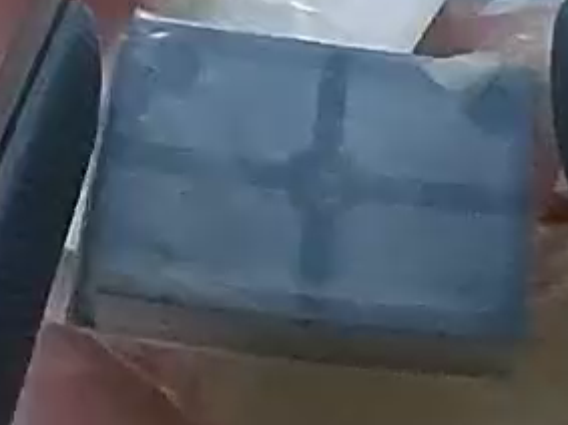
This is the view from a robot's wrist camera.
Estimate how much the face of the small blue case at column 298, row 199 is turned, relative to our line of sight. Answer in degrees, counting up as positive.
13

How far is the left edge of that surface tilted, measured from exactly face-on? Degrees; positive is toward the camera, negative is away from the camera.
5

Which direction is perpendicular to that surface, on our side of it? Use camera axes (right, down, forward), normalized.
(0.07, -0.22, -0.97)

